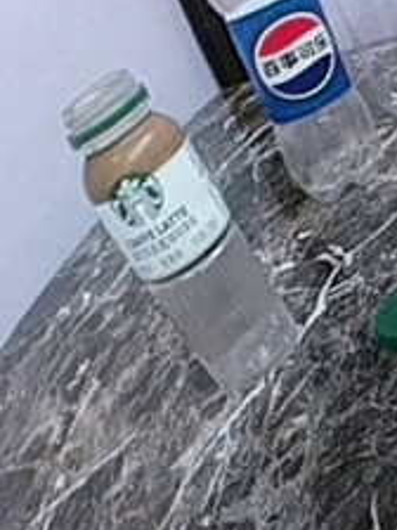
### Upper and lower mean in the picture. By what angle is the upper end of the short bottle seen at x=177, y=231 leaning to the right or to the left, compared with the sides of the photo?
33° left

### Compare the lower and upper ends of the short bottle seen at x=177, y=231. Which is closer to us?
upper

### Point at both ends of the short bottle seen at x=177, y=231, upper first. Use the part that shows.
x=90, y=88 and x=269, y=368

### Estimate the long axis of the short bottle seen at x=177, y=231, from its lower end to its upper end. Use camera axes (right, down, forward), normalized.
(-0.54, -0.76, -0.36)

